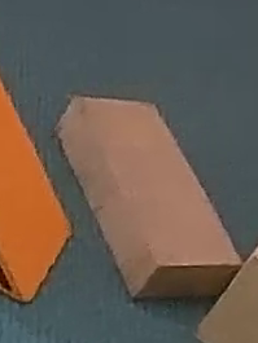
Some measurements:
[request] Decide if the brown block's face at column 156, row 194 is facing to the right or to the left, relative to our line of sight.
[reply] Right.
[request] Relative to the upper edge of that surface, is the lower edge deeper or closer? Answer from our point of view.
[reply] Closer.
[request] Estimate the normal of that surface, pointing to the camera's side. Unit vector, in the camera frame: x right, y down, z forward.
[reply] [0.36, -0.72, -0.59]
